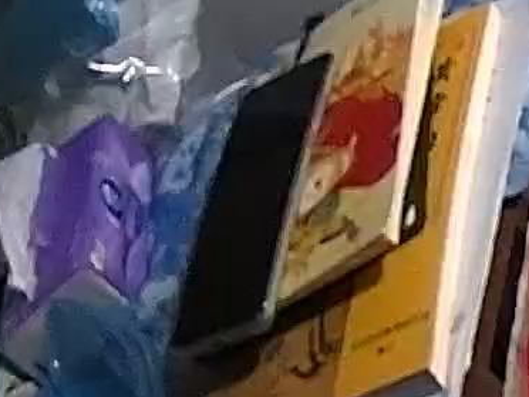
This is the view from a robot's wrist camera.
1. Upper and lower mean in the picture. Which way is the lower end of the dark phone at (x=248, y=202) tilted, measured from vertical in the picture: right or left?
left
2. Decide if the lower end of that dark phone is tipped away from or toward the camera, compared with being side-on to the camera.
toward
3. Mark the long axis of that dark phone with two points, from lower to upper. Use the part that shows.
(x=207, y=363) and (x=301, y=44)
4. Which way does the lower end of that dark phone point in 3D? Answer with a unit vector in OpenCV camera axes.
[-0.24, 0.78, -0.58]
